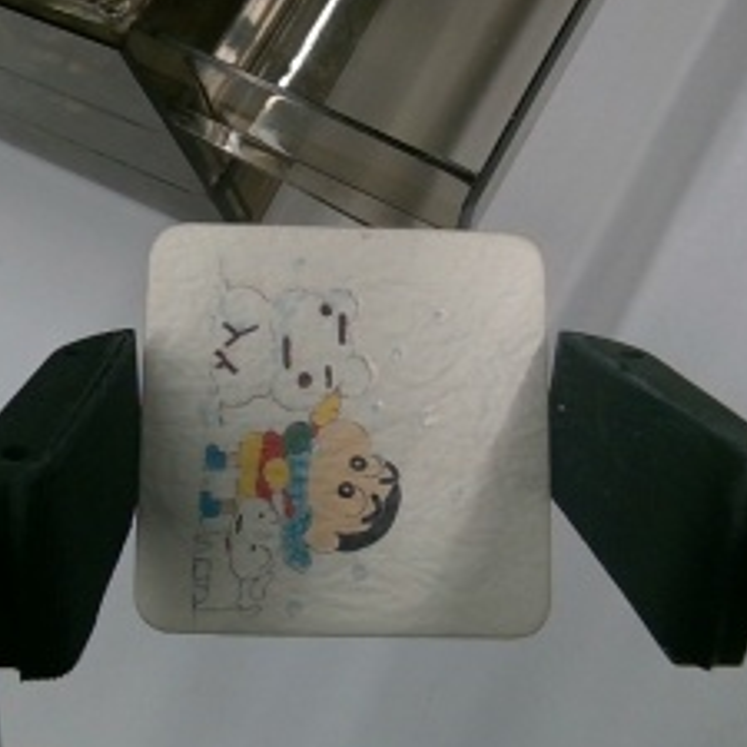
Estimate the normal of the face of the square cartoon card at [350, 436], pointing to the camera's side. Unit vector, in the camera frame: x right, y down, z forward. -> [0.10, -0.10, -0.99]
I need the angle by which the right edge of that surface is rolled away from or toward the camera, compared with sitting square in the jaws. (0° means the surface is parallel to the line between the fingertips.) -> 0°
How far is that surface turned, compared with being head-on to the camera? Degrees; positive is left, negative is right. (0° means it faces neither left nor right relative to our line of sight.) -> -4
